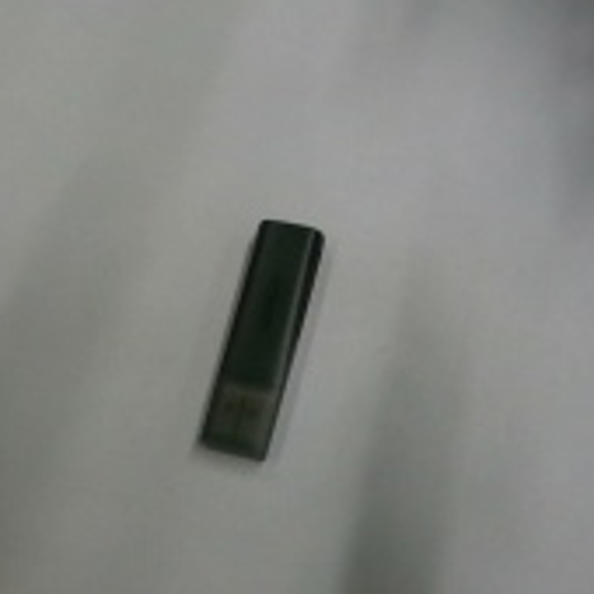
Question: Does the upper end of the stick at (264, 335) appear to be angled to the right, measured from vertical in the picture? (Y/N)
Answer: Y

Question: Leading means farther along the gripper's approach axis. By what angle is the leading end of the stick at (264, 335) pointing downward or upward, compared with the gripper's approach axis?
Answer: Up by 40 degrees.

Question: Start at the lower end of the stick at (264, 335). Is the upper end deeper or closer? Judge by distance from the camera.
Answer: Deeper.

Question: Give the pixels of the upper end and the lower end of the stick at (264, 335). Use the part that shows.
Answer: (294, 222) and (233, 455)

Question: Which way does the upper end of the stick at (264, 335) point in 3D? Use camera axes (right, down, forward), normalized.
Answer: x=0.22, y=-0.89, z=0.39

